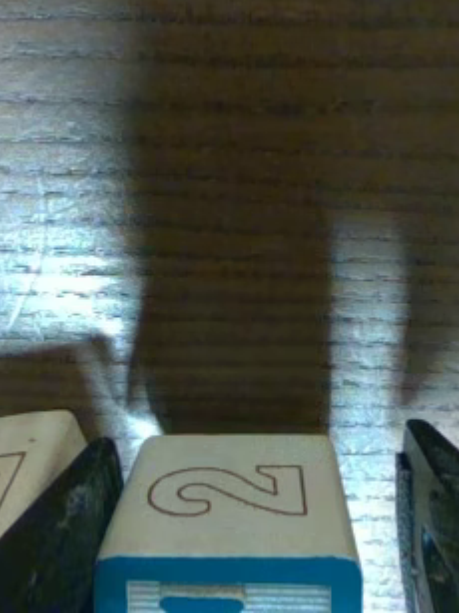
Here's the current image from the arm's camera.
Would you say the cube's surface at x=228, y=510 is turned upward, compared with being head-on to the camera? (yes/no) yes
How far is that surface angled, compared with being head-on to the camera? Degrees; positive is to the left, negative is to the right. 4
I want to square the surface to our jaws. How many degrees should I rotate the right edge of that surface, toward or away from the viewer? turn it 2° away from the viewer
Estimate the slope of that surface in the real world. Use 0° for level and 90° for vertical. 81°
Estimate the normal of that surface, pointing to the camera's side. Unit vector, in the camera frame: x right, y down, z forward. [-0.04, -0.94, -0.33]
